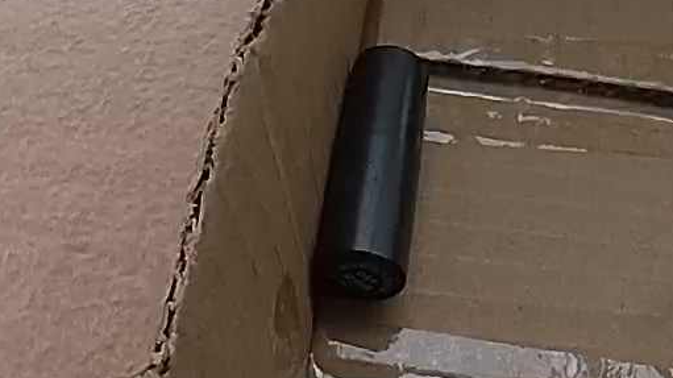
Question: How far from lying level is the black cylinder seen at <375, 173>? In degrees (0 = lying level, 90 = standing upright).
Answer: 0 degrees.

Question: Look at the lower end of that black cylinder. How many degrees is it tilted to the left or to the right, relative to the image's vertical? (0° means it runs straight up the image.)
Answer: 9 degrees left.

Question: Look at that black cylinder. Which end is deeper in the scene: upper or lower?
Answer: Upper.

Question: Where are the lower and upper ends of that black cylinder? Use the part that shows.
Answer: <354, 299> and <396, 46>

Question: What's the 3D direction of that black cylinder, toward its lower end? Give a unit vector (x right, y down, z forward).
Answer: (-0.15, 0.79, -0.59)

